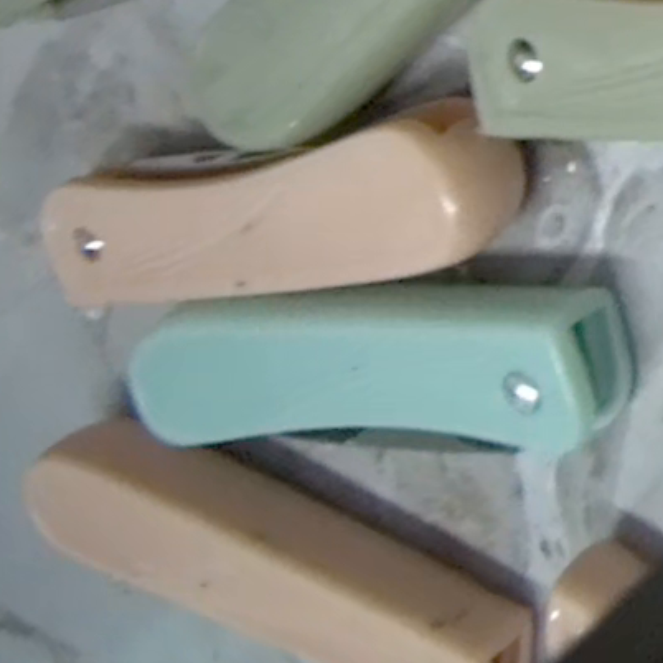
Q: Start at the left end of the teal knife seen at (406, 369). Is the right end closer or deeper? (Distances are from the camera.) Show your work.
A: Ends: right (634, 373); left (127, 365)
Axis, left to right (right, down, forward): [0.53, 0.10, -0.84]
Result: Closer
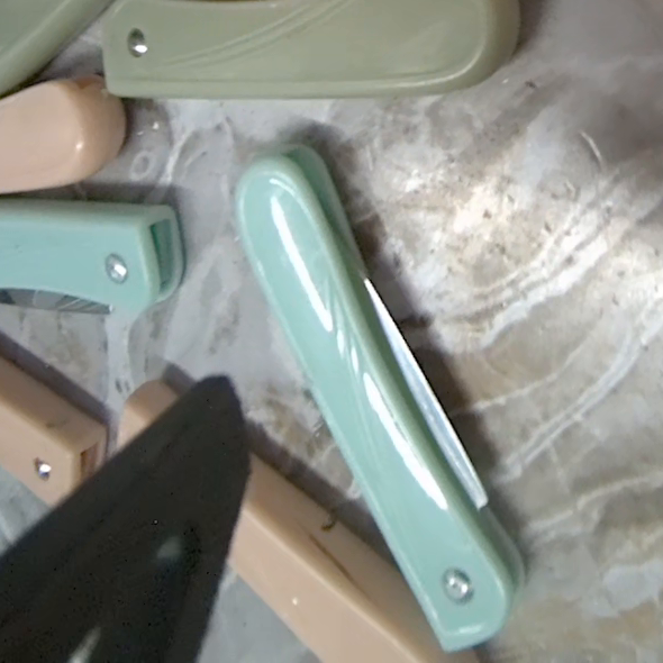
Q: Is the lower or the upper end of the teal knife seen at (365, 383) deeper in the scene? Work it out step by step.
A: Ends: upper (256, 160); lower (490, 638)
Axis, lower to upper (right, down, forward): [-0.50, -0.86, -0.07]
Result: The lower end
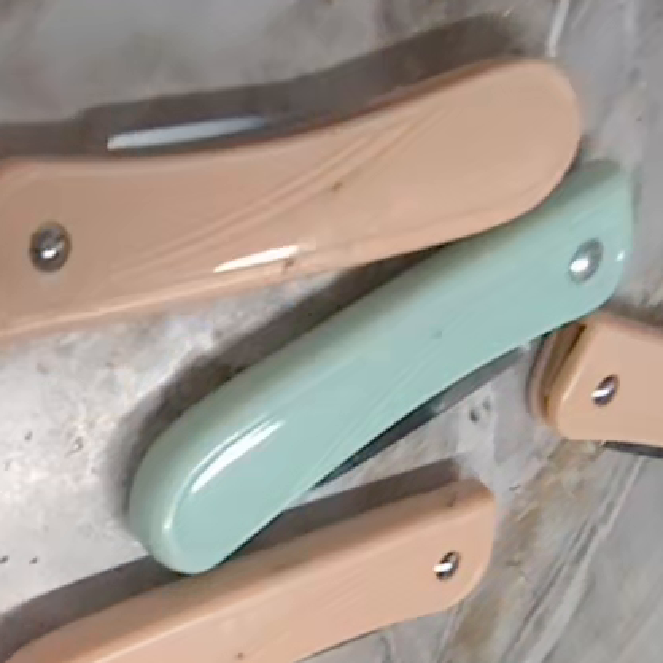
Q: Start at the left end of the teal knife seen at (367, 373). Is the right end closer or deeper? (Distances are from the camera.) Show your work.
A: Ends: right (643, 200); left (129, 522)
Axis, left to right (right, down, forward): [0.78, -0.44, 0.44]
Result: Deeper
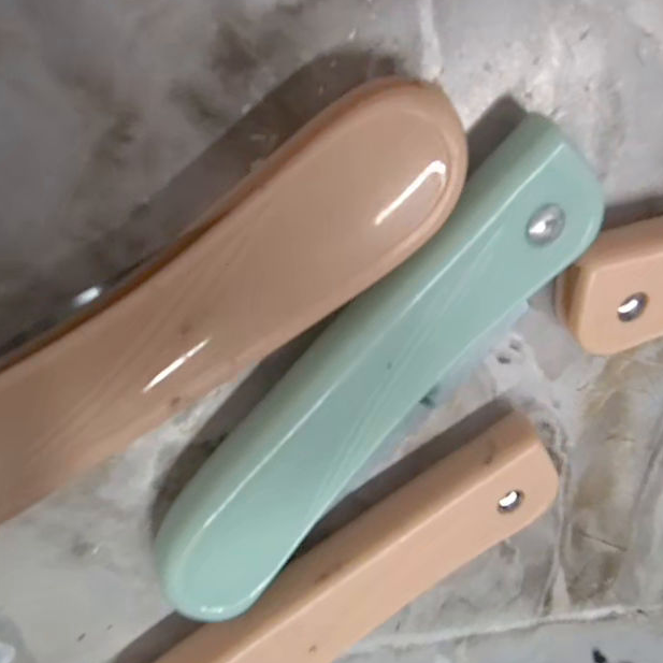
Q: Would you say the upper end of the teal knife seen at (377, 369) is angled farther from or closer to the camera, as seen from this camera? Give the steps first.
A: Ends: upper (582, 152); lower (165, 595)
Axis, lower to upper (right, down, forward): [0.69, -0.70, -0.21]
Result: Closer to the camera
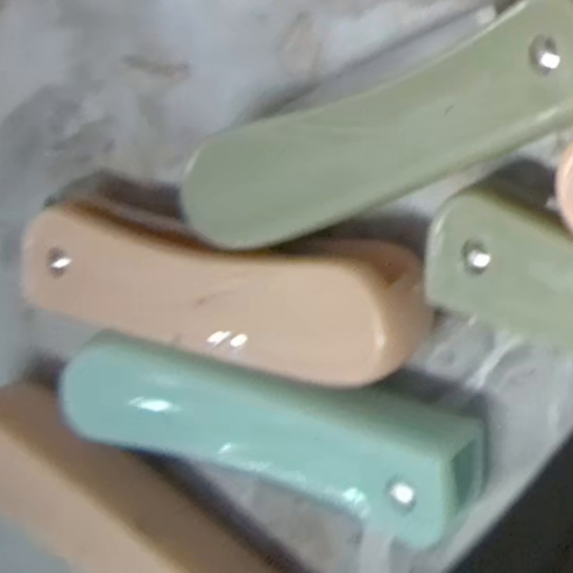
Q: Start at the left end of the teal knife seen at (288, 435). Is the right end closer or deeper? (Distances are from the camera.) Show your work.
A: Ends: right (479, 490); left (62, 370)
Axis, left to right (right, down, forward): [0.64, 0.26, -0.72]
Result: Closer
